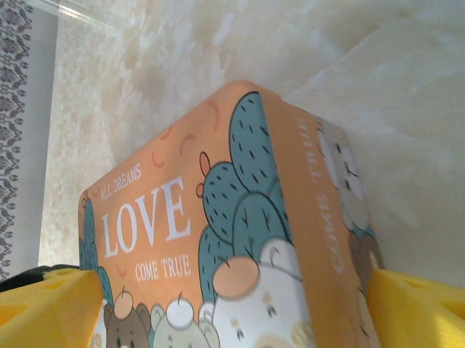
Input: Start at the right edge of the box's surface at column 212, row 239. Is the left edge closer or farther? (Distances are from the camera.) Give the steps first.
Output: Normal (right, down, forward): x=-0.70, y=-0.06, z=-0.71
Result: Farther
